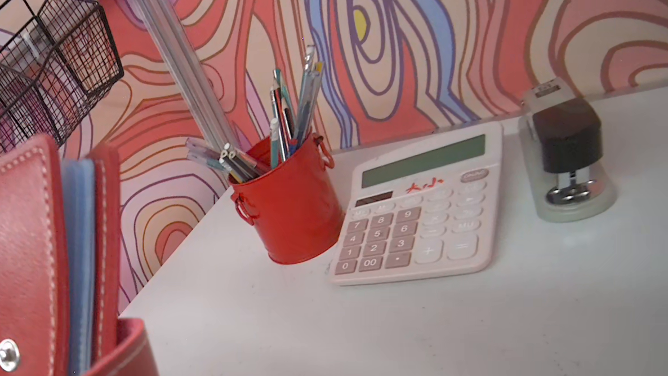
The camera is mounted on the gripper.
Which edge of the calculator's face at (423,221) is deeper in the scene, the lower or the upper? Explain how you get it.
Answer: Normal (right, down, forward): (-0.39, -0.72, -0.58)
Result: Upper.
